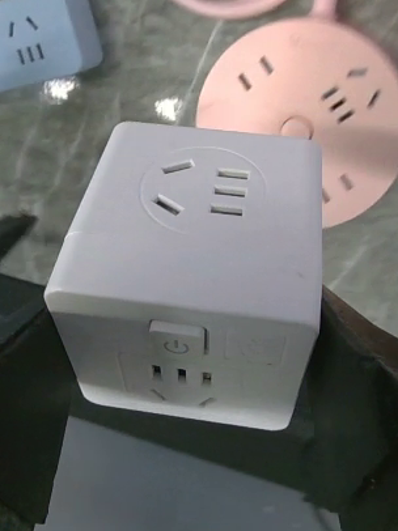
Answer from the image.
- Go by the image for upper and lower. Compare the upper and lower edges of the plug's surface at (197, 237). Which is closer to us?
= lower
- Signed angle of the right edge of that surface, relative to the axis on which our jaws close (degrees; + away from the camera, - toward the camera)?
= 0
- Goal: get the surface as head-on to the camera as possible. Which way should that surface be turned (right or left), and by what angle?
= turn it right by 2°
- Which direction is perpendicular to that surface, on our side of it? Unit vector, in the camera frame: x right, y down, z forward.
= x=-0.02, y=-0.58, z=-0.81
